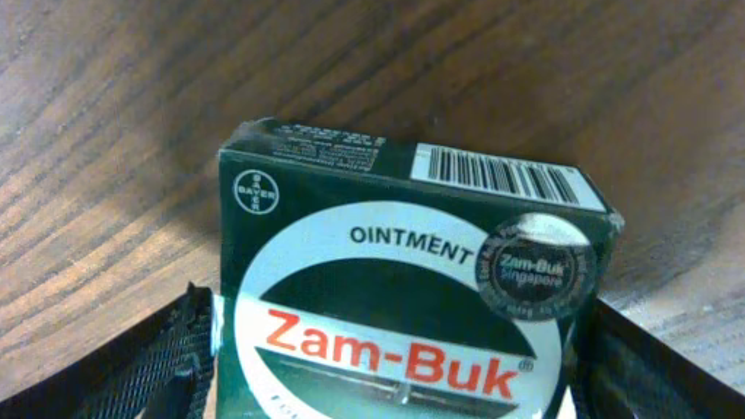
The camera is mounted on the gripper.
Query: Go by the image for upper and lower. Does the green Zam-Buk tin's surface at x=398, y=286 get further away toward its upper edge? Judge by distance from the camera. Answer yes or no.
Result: No.
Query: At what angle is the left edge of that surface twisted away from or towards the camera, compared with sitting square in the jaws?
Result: Away by 8°.
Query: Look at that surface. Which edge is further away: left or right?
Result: Left.
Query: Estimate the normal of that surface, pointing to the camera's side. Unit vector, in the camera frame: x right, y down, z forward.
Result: x=-0.18, y=0.37, z=-0.91
